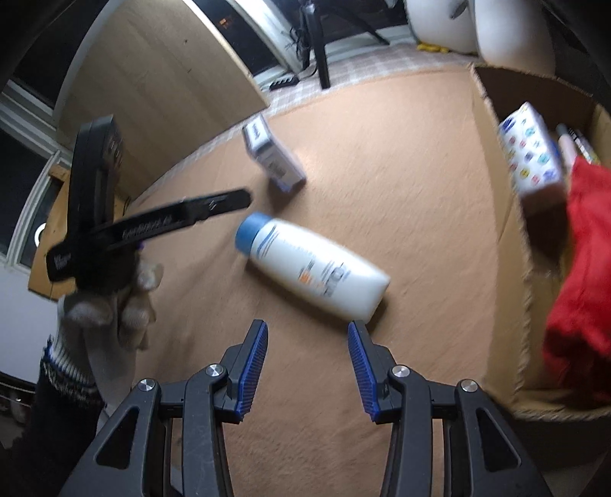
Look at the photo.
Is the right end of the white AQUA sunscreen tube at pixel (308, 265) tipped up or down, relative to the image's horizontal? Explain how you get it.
Ends: right (377, 307); left (240, 224)
Result: Down
